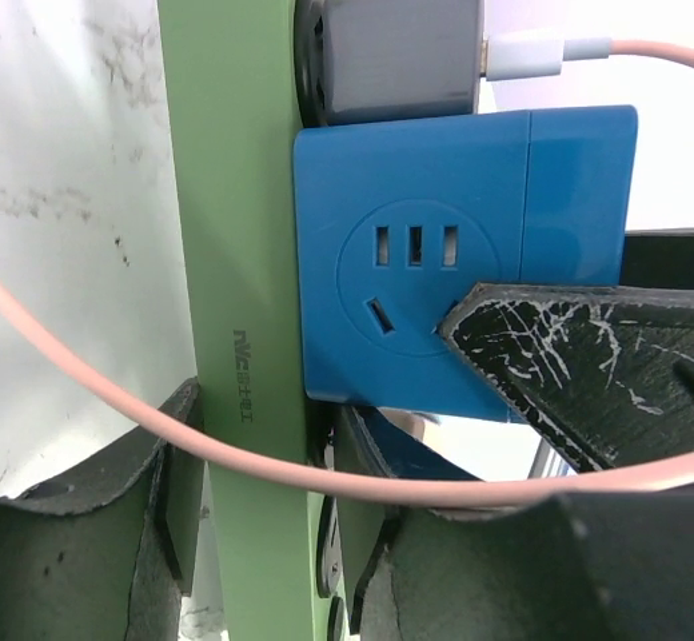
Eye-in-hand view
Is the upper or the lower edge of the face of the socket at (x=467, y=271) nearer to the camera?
Upper.

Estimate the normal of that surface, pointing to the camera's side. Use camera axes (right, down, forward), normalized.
x=-0.30, y=0.28, z=-0.91

